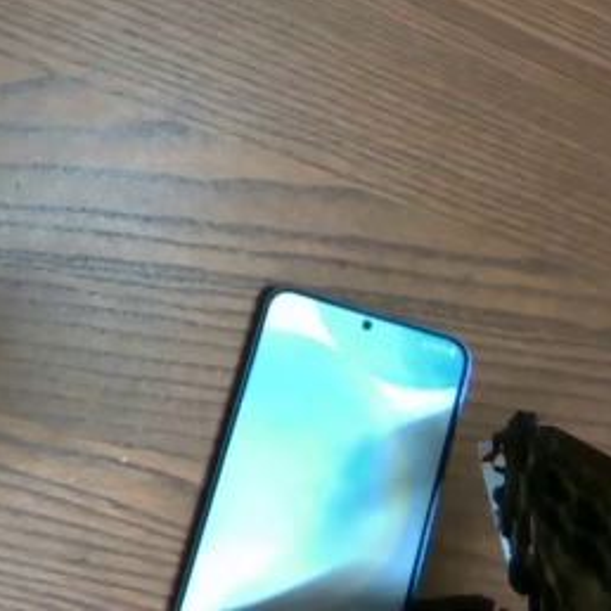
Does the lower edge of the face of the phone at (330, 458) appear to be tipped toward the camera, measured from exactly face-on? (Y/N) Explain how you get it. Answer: Normal (right, down, forward): [0.48, 0.12, -0.87]
Result: N
